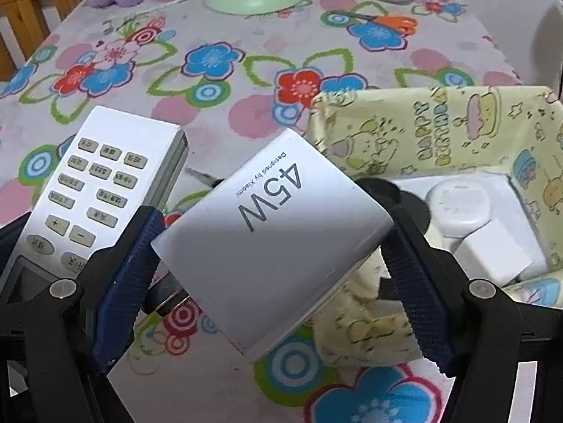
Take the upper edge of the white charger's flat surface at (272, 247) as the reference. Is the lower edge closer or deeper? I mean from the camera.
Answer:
Closer
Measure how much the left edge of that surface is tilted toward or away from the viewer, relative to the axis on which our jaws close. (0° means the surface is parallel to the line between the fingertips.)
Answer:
5 degrees away
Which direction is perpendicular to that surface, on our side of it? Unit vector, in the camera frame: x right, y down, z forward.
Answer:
[-0.06, -0.29, -0.96]
